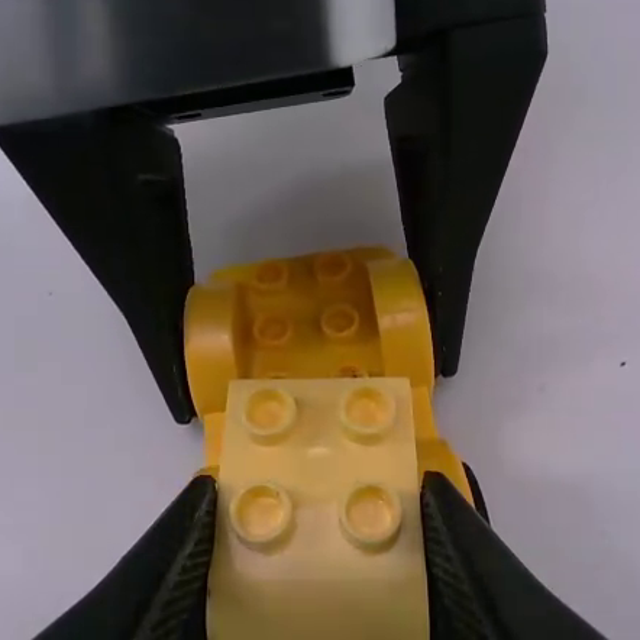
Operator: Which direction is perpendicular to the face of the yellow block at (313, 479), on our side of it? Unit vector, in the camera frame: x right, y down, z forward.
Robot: x=-0.03, y=-0.54, z=-0.84
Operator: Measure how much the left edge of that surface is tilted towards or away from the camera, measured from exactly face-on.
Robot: away by 3 deg
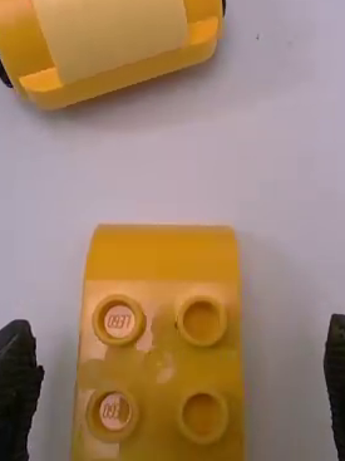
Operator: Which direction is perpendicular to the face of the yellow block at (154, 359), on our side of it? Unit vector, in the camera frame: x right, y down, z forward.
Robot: x=-0.04, y=-0.17, z=-0.98
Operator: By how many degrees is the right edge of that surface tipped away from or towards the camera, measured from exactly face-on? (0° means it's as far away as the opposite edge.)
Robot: towards by 4 deg
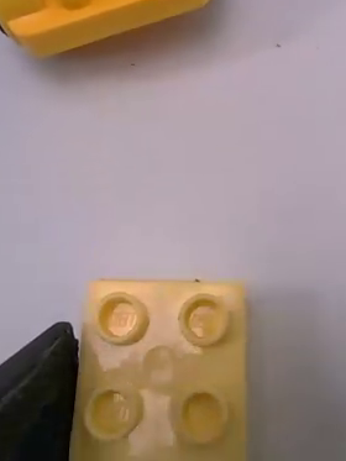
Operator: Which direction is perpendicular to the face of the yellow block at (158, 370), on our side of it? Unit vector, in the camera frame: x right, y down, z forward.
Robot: x=-0.15, y=-0.28, z=-0.95
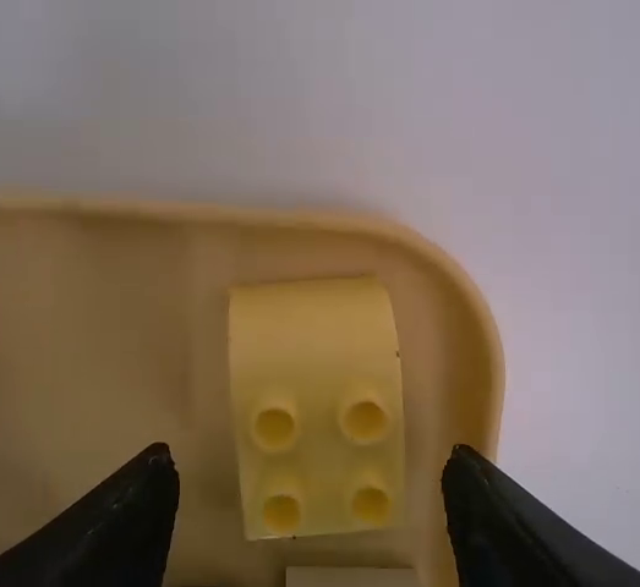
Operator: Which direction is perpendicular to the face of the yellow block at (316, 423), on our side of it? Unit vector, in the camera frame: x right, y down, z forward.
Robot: x=0.03, y=-0.06, z=-1.00
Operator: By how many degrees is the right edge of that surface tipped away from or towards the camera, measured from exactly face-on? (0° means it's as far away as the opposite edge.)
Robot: away by 2 deg
